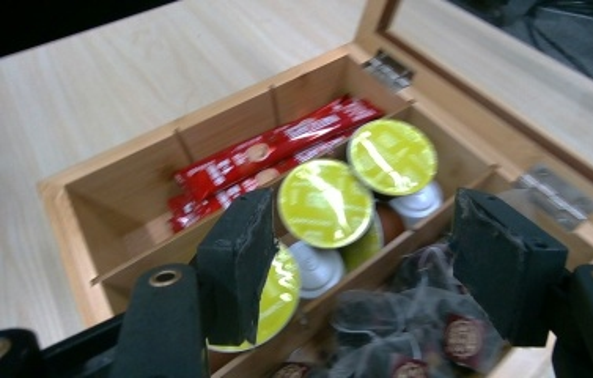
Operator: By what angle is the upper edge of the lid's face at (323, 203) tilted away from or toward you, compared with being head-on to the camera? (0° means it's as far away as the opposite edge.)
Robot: 20° away
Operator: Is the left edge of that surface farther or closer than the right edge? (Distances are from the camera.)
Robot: Closer
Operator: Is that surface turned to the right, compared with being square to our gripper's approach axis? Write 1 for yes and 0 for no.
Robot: 1
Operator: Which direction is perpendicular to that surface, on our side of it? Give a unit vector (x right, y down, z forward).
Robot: [0.10, -0.38, -0.92]
